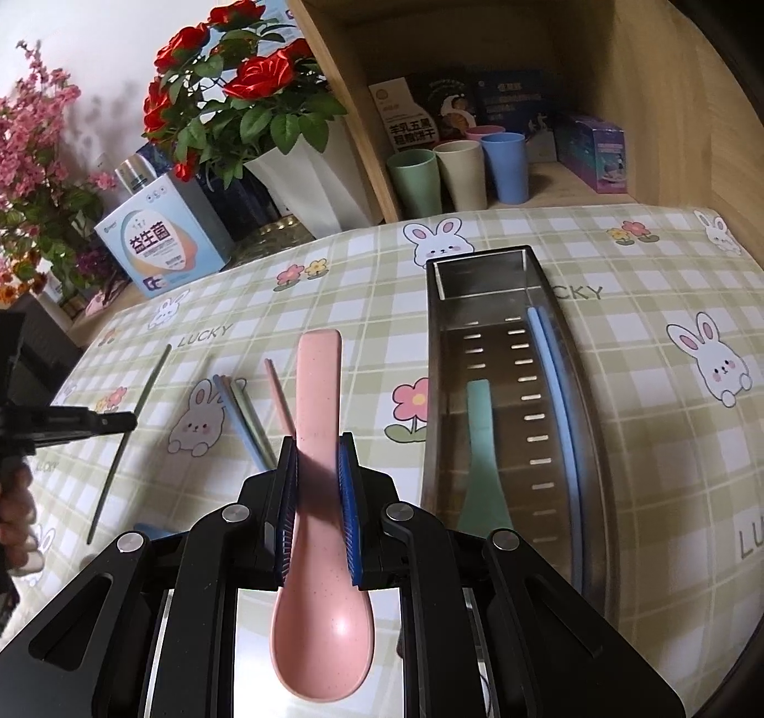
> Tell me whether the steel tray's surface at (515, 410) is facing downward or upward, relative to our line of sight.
up
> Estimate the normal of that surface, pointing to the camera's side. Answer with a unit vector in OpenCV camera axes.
(-0.26, -0.68, -0.69)
